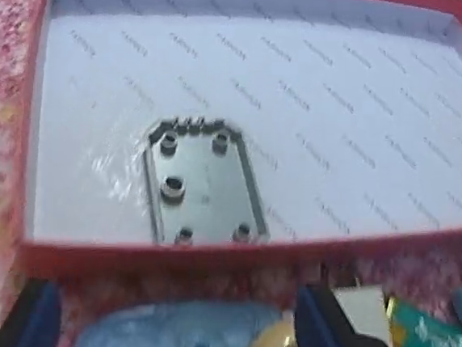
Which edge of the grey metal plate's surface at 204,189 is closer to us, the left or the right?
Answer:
left
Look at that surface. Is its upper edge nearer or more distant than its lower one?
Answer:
more distant
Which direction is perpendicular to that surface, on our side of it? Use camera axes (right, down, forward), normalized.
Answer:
x=0.22, y=-0.58, z=-0.79
